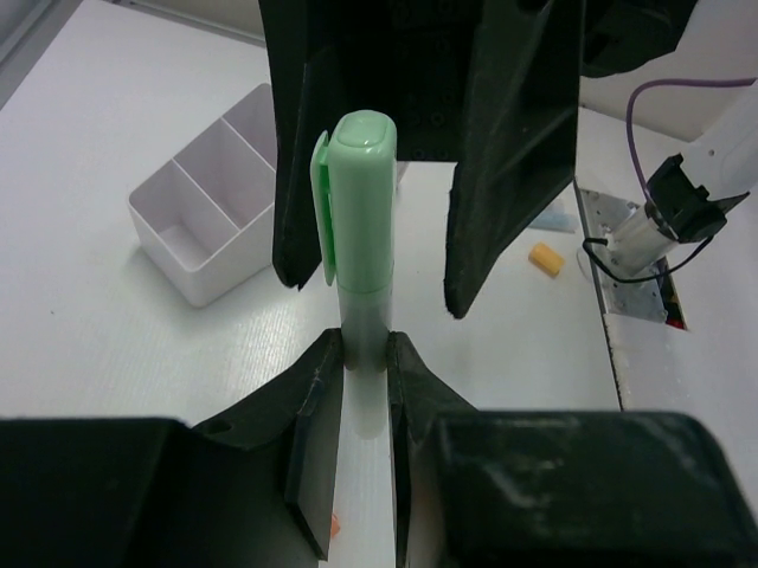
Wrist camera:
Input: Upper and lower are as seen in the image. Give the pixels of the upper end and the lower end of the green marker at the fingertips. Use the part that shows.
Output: (349, 110) and (367, 369)
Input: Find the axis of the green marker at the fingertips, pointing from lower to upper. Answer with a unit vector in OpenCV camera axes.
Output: x=-0.03, y=-0.74, z=-0.68
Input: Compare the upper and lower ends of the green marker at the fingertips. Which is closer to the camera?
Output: Upper
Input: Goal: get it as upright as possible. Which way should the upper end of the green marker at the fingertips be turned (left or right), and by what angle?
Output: Turn it right by 22°
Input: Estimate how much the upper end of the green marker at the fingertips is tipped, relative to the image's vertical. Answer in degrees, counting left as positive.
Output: 4
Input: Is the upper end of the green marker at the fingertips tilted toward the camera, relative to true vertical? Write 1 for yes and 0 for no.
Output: 0
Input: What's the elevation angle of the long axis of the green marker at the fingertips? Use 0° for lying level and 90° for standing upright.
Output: 66°
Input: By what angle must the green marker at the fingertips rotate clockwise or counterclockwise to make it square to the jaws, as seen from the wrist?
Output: Turn it clockwise by 1°
